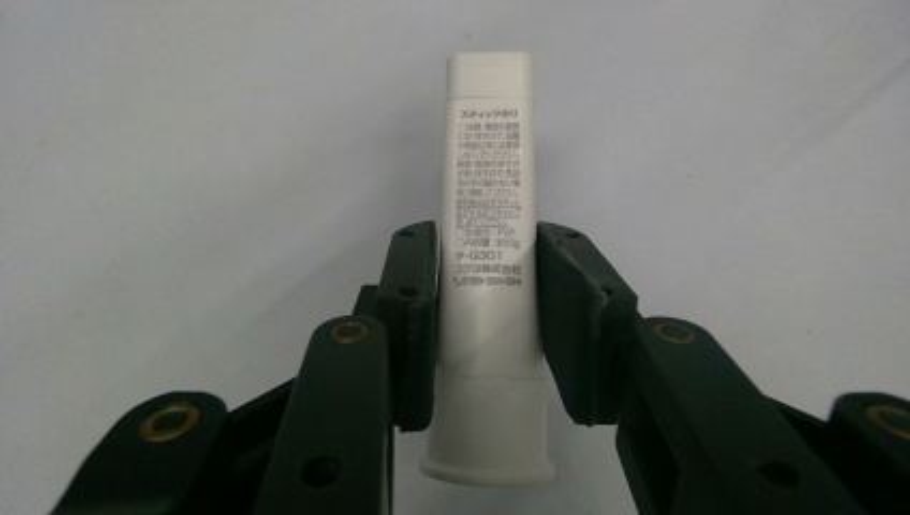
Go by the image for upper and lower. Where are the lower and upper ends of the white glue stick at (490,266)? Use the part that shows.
(495,484) and (485,53)
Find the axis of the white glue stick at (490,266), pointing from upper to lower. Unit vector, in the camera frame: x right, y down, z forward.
(0.01, 0.98, -0.21)
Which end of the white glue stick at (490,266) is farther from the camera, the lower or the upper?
upper
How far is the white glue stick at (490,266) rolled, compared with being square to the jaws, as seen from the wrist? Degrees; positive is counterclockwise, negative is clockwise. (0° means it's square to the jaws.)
1
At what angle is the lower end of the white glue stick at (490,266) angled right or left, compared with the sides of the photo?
right by 1 deg
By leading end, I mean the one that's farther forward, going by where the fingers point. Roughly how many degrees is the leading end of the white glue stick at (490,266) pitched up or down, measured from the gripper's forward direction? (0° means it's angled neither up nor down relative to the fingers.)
up by 61 deg
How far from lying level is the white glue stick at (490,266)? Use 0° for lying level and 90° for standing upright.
3 deg
